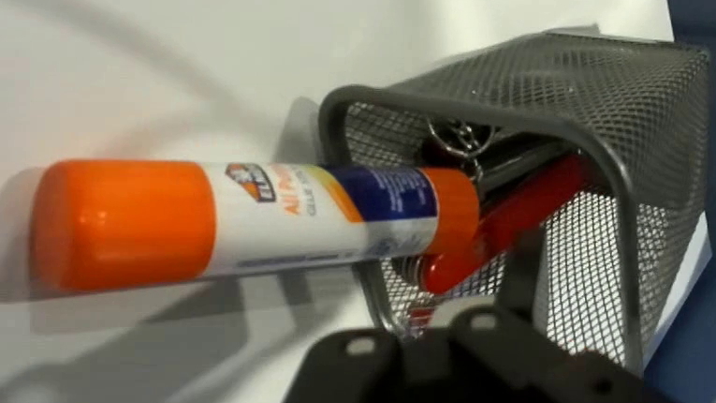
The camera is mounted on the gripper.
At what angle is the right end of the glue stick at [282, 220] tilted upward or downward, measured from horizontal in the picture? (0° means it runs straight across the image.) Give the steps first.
Ends: right [479, 216]; left [31, 225]
Result: Up by 1 deg
